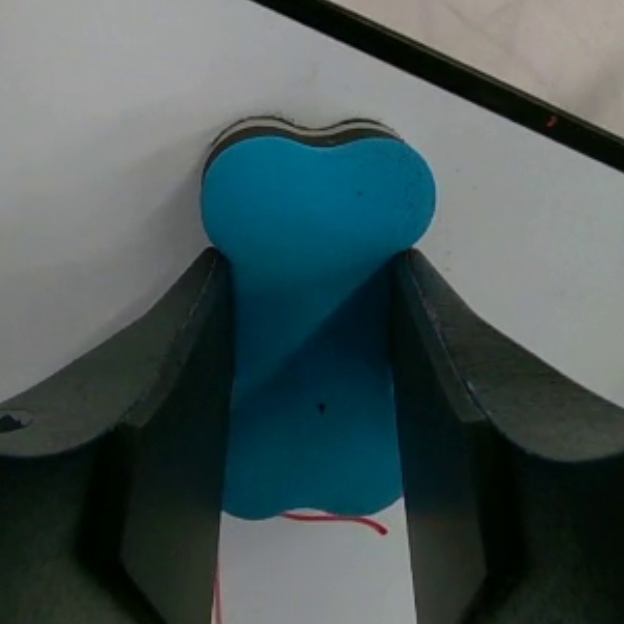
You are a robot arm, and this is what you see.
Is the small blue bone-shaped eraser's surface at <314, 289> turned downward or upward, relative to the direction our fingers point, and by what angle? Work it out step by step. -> Normal (right, down, forward): (0.09, 0.37, -0.93)
Fingers: (0.01, -0.87, 0.49)
Result: 39° up
